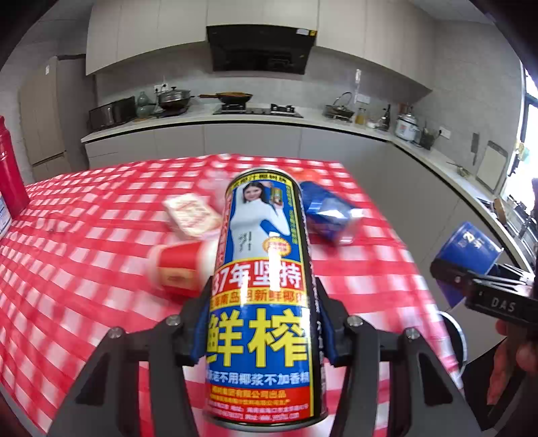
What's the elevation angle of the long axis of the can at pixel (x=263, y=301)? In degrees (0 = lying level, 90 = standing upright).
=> 13 degrees
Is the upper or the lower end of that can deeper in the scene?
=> upper
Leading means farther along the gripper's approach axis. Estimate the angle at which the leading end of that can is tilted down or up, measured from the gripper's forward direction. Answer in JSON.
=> {"direction": "up", "degrees": 39}
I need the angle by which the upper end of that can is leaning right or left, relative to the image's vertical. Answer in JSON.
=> {"direction": "left", "degrees": 1}
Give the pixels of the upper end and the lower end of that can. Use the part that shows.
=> (x=261, y=168) and (x=266, y=432)
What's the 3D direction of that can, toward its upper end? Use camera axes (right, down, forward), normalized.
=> x=-0.04, y=-0.78, z=0.62
